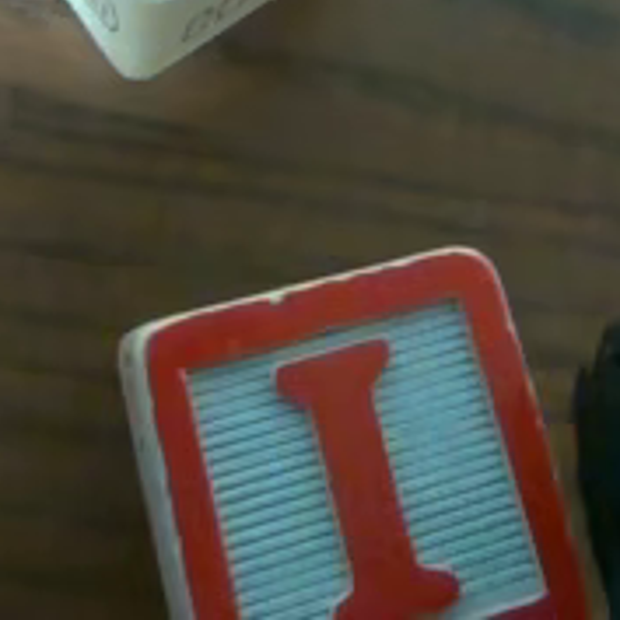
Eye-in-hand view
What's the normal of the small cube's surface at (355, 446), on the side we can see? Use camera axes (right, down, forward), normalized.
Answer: [0.20, -0.04, -0.98]
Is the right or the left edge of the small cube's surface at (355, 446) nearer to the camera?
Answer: Left
